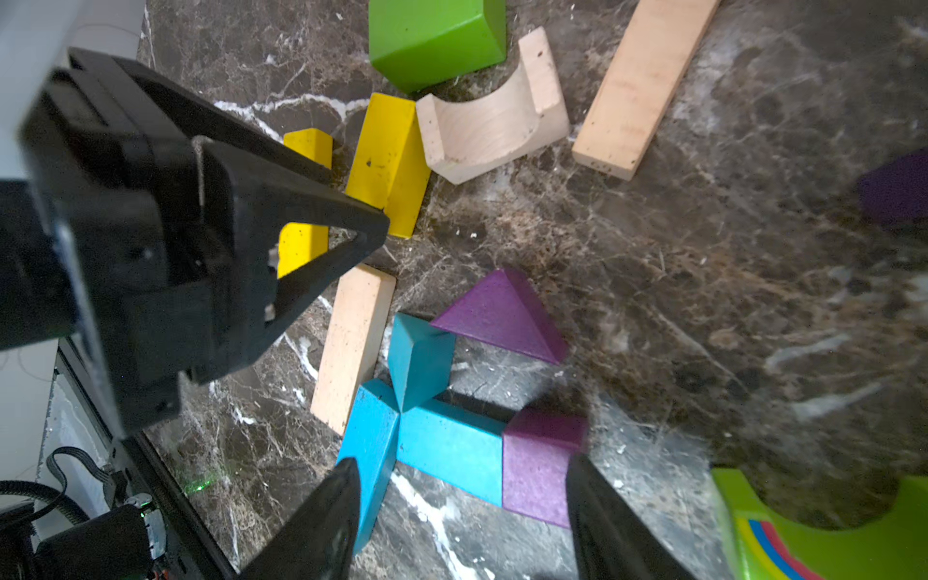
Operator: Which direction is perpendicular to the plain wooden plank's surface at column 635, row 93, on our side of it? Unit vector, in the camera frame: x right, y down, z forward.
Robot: (-0.44, 0.00, -0.90)
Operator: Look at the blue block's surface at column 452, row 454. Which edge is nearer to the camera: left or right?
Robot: the right edge
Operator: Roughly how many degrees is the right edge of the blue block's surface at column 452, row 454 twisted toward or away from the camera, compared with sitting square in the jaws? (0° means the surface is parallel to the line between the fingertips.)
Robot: 26° toward the camera
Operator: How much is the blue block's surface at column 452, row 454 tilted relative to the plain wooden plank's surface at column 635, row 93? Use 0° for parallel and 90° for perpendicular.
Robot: 0°
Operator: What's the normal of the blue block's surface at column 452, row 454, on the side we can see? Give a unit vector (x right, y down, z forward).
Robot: (-0.44, 0.00, -0.90)
